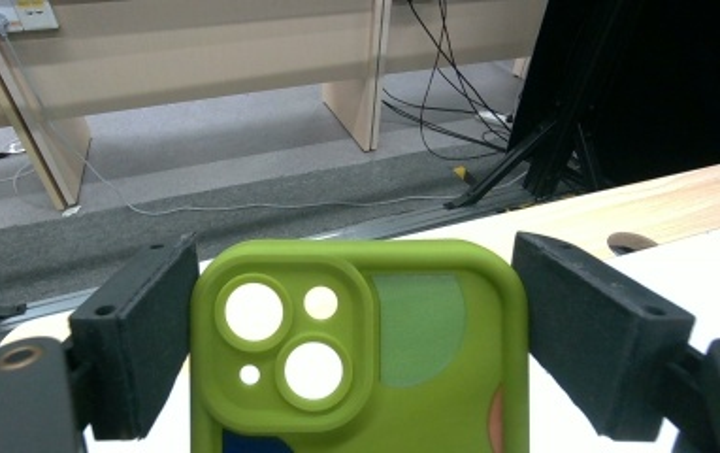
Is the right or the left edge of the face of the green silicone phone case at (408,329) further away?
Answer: the right edge
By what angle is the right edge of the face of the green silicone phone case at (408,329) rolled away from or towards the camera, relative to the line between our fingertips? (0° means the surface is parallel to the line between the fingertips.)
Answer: away from the camera by 1 degree
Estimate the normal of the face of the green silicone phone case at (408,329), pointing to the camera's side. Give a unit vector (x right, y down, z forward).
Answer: x=0.12, y=0.00, z=-0.99
